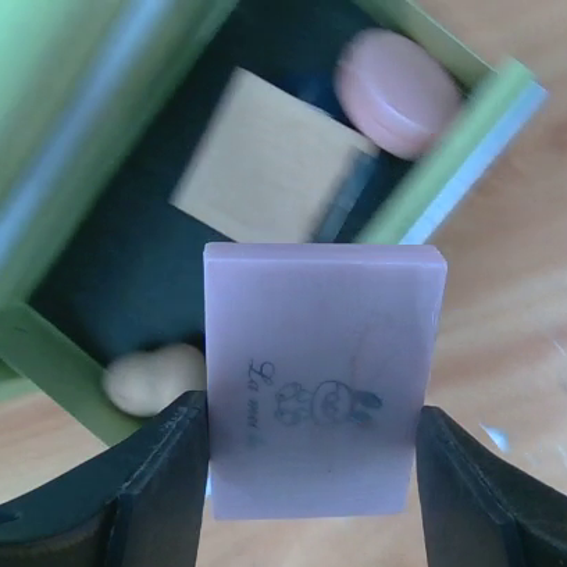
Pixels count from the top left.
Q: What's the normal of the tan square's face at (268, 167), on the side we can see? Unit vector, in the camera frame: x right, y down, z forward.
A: (-0.22, 0.08, -0.97)
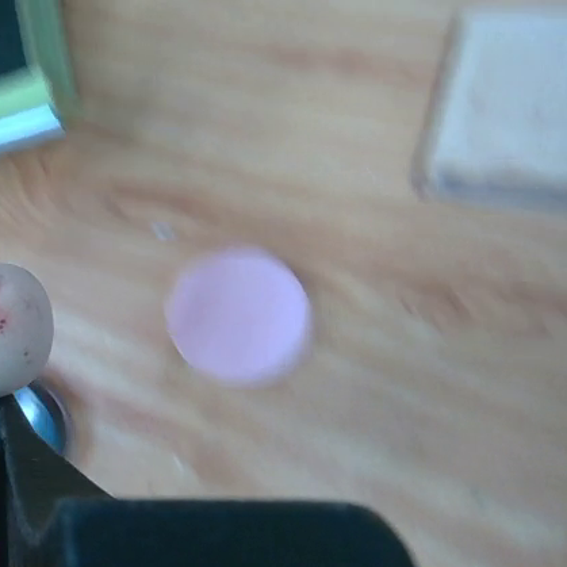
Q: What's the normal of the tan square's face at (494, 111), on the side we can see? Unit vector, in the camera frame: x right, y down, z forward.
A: (0.03, -0.08, -1.00)
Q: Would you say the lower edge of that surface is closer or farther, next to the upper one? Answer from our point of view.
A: Closer
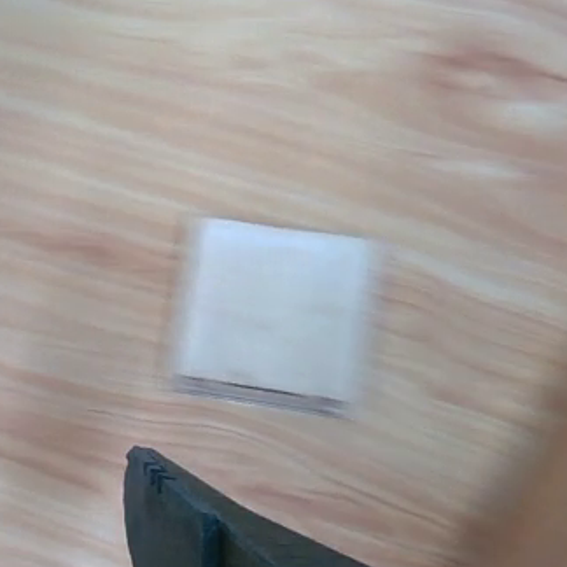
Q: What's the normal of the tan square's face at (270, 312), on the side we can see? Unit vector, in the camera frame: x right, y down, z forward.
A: (0.28, -0.17, -0.94)
